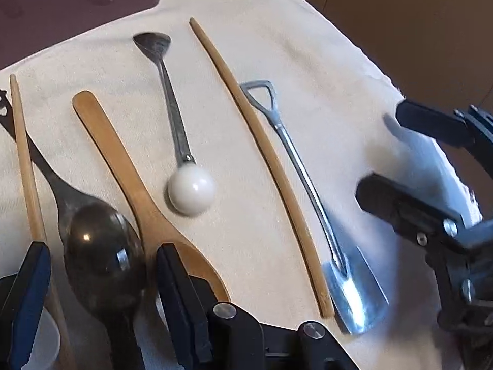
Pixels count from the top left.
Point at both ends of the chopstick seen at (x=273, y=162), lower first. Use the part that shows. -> (x=329, y=318) and (x=189, y=18)
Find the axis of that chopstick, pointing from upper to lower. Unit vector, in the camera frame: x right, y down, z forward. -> [0.38, 0.88, -0.30]
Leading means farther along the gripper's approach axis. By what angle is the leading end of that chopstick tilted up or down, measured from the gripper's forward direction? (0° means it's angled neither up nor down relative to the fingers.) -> 45 degrees up
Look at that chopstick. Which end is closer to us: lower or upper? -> Lower
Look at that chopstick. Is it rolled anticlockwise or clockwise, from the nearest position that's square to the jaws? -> Anticlockwise
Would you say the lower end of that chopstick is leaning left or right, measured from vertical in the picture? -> Right
